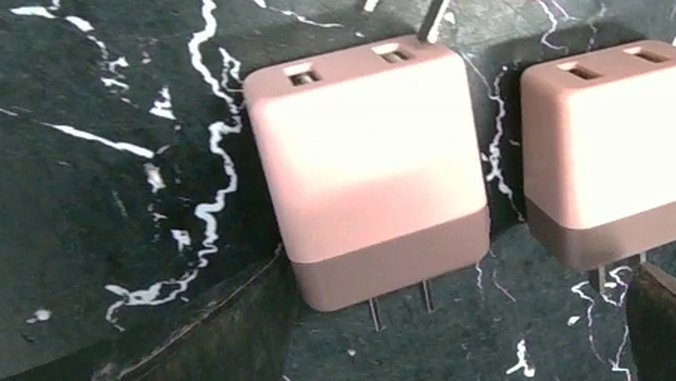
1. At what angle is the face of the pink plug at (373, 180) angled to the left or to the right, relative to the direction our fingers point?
To the right by 23°
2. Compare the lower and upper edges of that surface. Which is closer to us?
The upper edge
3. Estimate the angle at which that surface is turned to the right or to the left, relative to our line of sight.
To the right by 15°
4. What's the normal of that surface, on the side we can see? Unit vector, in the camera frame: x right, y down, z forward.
[0.19, 0.38, -0.91]
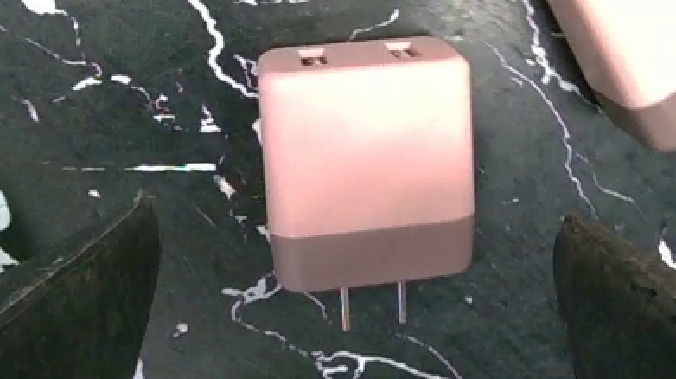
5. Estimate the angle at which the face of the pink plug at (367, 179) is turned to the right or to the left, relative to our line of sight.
To the right by 8°
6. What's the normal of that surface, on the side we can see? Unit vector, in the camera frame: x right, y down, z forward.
[0.09, 0.36, -0.93]
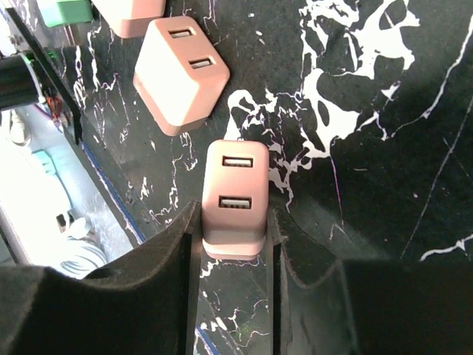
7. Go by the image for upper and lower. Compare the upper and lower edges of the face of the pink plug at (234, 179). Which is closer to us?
The lower edge
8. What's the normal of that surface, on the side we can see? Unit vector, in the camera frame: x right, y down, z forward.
[-0.05, -0.38, -0.93]
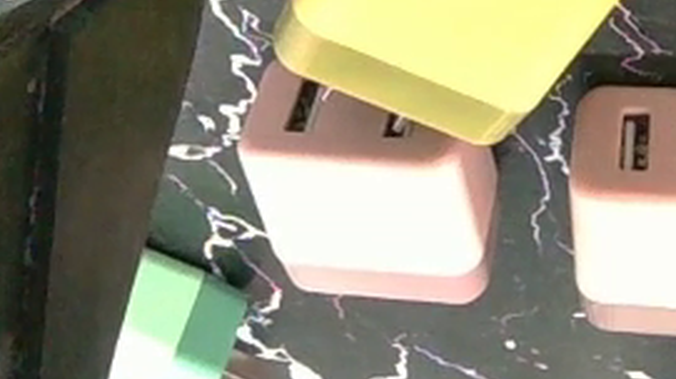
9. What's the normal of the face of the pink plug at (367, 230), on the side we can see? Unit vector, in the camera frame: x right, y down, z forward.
[-0.24, 0.79, -0.56]
